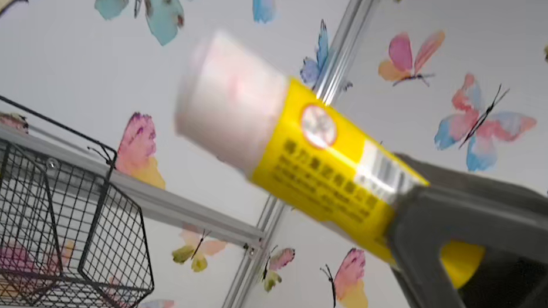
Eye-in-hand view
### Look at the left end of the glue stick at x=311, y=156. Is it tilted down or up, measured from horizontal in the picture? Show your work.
Ends: left x=188, y=64; right x=415, y=234
Result: up

